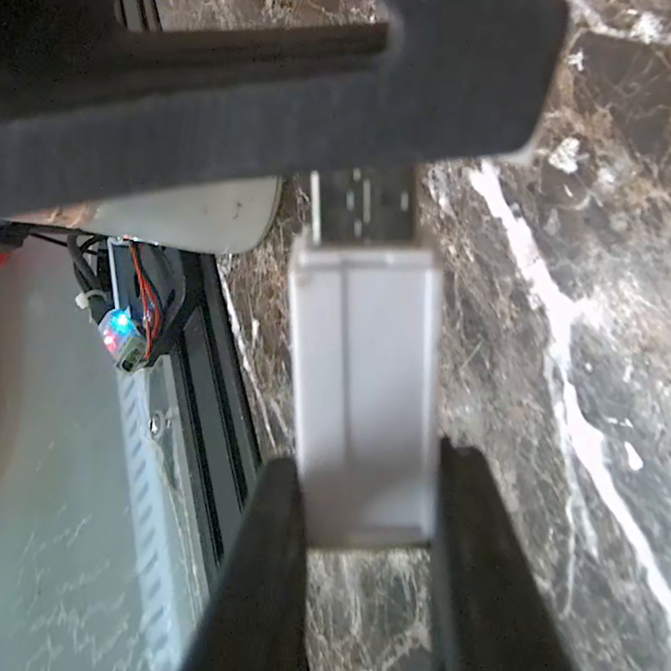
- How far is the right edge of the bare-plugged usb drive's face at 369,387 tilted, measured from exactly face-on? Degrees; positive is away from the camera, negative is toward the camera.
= -5
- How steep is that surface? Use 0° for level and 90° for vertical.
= 54°
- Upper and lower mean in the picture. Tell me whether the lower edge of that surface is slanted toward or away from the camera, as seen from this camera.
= away
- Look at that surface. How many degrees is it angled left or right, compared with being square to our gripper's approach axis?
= 4° left
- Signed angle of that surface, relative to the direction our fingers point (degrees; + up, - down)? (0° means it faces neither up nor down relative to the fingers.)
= 12
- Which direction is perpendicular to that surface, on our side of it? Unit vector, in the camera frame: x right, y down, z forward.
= (-0.11, 0.54, -0.83)
